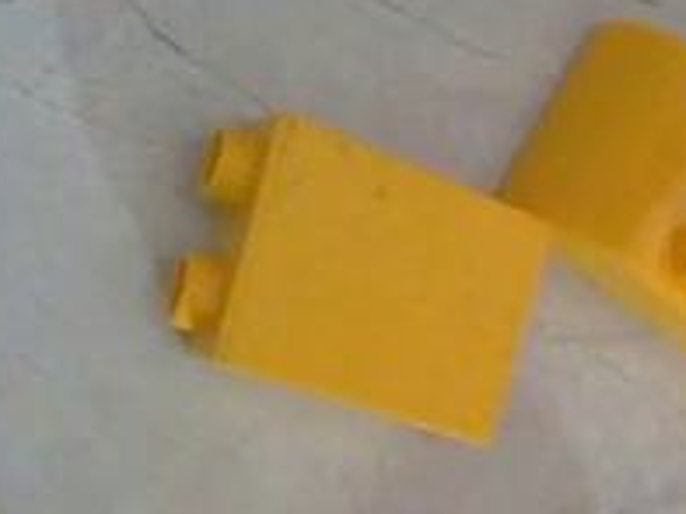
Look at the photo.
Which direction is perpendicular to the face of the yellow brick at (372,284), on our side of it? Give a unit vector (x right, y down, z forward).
(0.30, 0.01, -0.95)
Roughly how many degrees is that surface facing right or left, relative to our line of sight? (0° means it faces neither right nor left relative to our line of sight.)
right by 19 degrees
